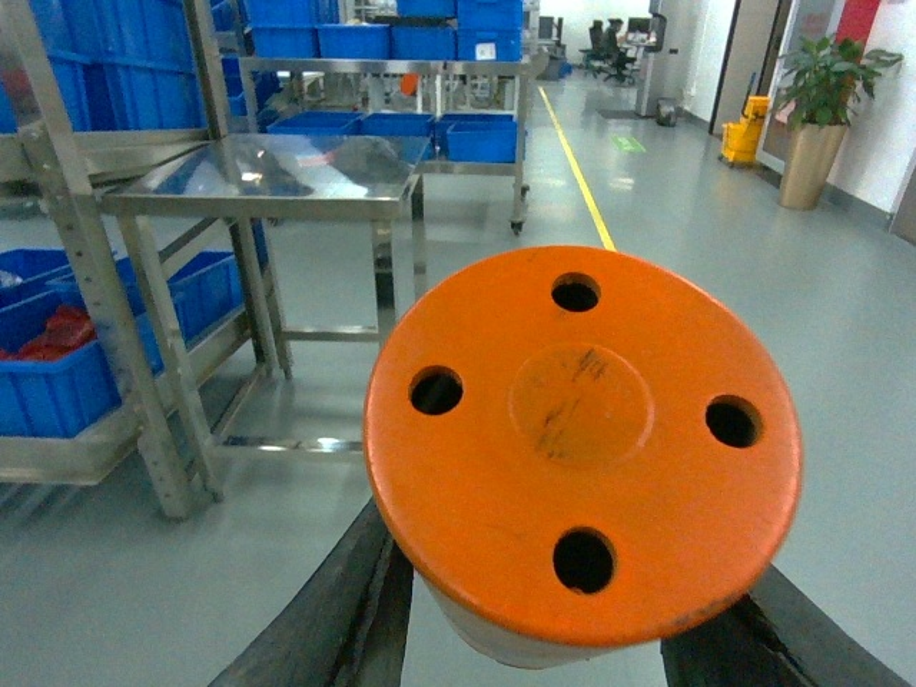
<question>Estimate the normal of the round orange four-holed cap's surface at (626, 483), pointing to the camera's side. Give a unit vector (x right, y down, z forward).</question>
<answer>x=-0.06, y=-0.10, z=-0.99</answer>
